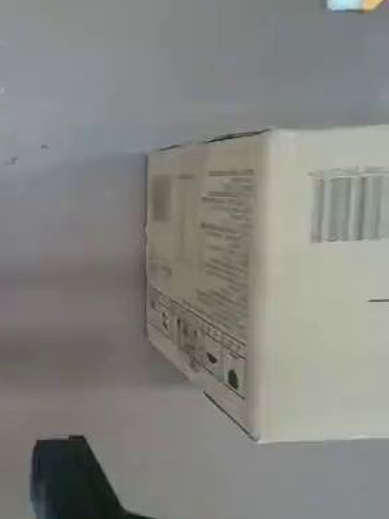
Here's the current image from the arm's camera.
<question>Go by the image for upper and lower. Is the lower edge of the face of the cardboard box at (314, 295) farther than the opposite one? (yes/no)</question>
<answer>Yes</answer>
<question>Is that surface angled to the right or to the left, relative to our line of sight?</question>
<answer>To the right</answer>
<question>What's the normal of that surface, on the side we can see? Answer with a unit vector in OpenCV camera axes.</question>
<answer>[0.33, 0.14, -0.93]</answer>
